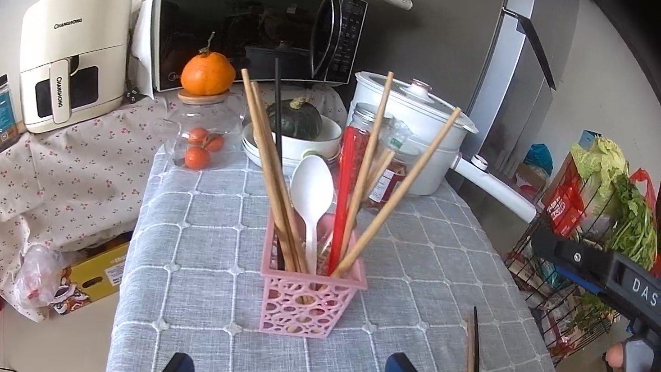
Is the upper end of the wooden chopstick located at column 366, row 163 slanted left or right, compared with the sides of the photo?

right

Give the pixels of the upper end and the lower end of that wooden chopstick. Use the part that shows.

column 390, row 71 and column 338, row 256

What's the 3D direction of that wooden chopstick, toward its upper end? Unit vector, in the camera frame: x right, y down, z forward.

(0.25, -0.95, -0.18)

